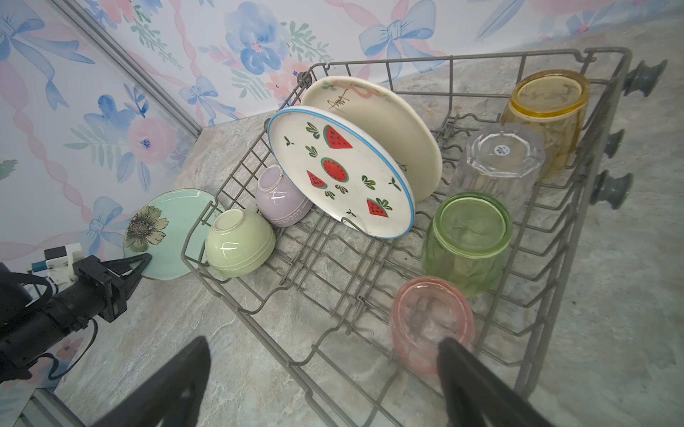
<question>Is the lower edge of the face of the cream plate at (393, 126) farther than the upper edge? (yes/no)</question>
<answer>yes</answer>
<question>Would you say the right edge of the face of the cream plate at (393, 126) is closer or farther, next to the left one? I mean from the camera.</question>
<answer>closer</answer>
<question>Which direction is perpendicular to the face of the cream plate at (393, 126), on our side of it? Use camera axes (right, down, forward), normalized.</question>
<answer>(-0.63, 0.72, -0.30)</answer>
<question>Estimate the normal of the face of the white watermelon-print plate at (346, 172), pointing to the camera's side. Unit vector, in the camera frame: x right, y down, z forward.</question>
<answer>(-0.54, 0.76, -0.35)</answer>
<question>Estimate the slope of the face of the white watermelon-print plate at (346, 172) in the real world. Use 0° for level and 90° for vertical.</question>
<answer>85°</answer>
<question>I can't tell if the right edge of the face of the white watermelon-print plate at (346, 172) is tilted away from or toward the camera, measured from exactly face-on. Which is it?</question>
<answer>toward the camera</answer>
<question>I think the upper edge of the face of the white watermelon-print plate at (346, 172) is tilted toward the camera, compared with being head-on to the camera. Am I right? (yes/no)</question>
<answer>yes</answer>
